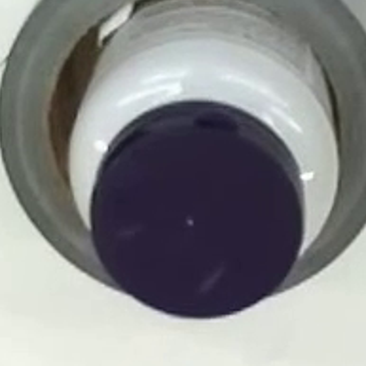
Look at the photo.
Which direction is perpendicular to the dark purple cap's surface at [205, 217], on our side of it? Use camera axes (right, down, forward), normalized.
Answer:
x=-0.14, y=0.30, z=-0.94
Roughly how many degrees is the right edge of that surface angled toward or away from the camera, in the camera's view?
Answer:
Toward the camera by 8 degrees
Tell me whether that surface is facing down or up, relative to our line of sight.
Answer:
Down
